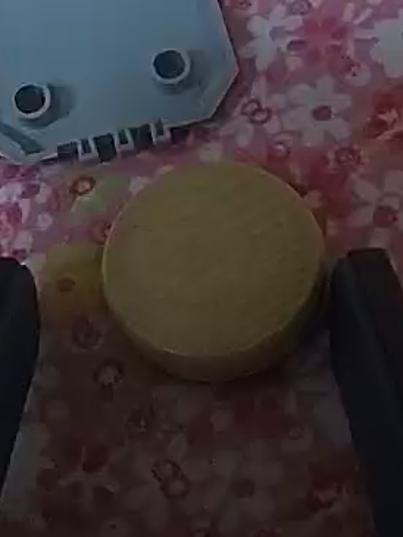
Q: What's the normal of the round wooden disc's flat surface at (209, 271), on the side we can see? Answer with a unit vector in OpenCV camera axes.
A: (-0.12, -0.31, -0.94)
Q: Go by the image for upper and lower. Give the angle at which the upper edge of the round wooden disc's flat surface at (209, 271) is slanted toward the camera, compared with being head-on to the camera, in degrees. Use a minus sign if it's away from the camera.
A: -18
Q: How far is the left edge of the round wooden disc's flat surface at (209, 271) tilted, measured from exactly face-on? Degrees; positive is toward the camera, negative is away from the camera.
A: -7
